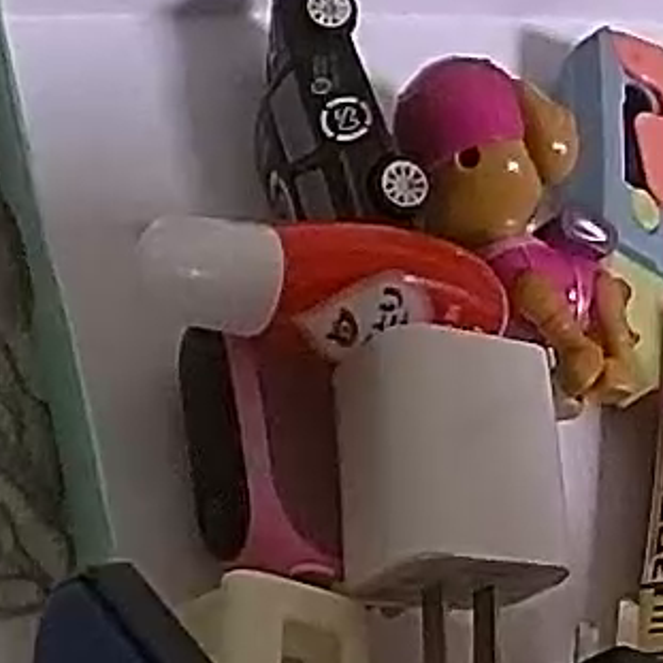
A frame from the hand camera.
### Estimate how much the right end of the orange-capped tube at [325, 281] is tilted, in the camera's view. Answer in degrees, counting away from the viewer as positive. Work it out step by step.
Ends: right [510, 283]; left [137, 277]
Axis, left to right (right, down, forward): (0.90, 0.01, 0.43)
Result: 26

